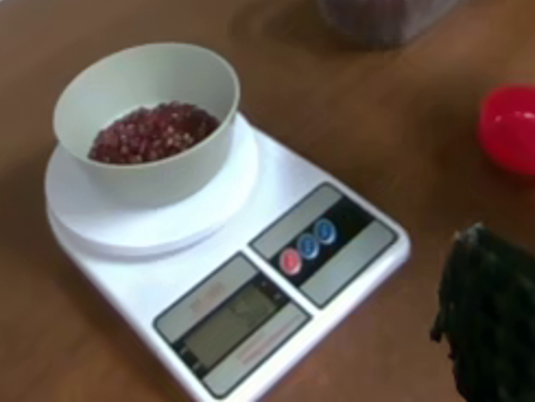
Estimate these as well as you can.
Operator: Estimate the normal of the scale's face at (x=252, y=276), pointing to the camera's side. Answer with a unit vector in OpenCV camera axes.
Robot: x=-0.02, y=-0.61, z=-0.79
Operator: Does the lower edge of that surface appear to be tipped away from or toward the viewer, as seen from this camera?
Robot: Toward
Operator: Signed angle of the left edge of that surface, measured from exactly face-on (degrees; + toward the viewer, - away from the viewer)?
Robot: -2
